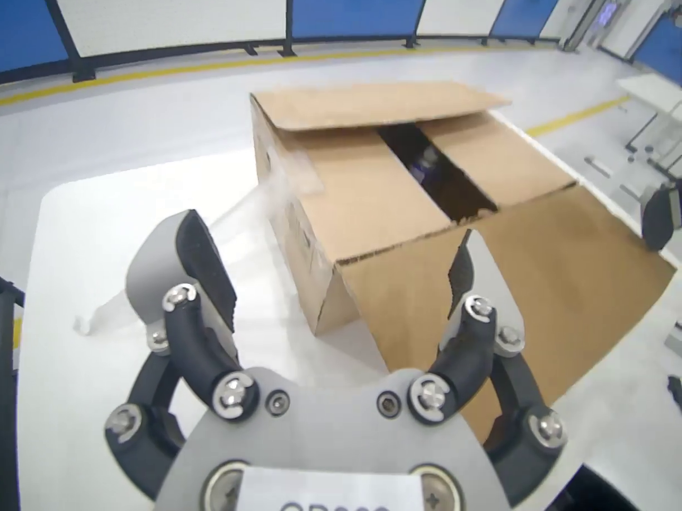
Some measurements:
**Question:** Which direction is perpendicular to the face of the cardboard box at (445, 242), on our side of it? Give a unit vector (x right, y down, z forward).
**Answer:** (0.15, -0.48, -0.87)

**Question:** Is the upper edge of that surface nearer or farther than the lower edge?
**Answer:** farther

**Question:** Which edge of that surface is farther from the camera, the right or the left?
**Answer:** right

